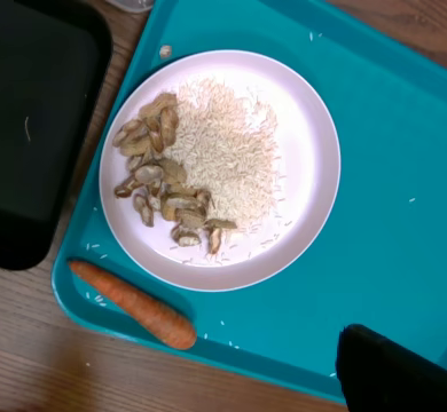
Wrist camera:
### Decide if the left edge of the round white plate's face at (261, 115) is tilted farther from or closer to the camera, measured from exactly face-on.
Closer to the camera.

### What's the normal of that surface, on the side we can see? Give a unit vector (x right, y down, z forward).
(0.26, 0.28, -0.92)

